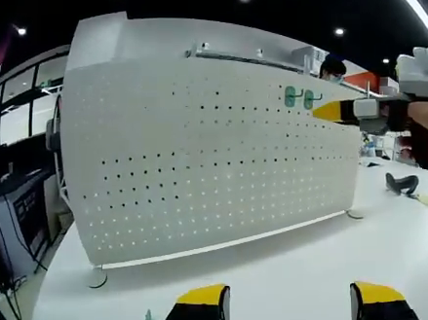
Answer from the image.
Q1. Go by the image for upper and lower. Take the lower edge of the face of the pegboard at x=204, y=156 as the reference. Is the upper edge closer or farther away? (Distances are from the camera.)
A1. closer

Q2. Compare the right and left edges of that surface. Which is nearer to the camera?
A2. the left edge

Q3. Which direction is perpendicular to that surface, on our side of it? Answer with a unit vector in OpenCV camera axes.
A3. x=0.26, y=0.17, z=-0.95

